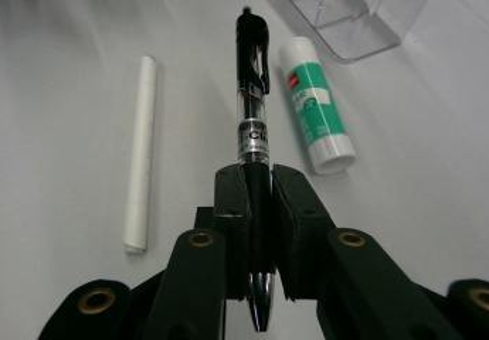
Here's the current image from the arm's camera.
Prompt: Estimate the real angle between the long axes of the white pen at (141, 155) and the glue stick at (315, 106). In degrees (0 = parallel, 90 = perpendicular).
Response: 6°

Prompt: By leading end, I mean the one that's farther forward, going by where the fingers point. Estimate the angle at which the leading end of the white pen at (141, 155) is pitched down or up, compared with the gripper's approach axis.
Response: Up by 46°

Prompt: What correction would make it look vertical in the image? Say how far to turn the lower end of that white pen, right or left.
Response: Turn it right by 4°

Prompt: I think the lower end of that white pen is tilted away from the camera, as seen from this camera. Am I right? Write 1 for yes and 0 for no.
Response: 0

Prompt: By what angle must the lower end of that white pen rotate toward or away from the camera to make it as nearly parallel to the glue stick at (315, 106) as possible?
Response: Turn it toward the camera by 1°

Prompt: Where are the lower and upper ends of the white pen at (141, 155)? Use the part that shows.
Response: (134, 254) and (149, 55)

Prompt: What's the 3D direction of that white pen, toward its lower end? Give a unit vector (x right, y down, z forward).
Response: [0.08, 0.90, -0.44]

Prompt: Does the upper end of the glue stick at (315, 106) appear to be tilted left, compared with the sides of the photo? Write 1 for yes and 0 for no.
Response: 1

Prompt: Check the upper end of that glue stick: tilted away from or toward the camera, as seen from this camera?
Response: Away

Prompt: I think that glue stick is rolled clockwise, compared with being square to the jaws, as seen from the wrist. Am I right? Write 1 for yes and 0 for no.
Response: 0

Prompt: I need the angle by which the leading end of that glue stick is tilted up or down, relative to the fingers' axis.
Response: Up by 46°

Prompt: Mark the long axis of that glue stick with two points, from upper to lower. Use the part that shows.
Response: (291, 38) and (337, 172)

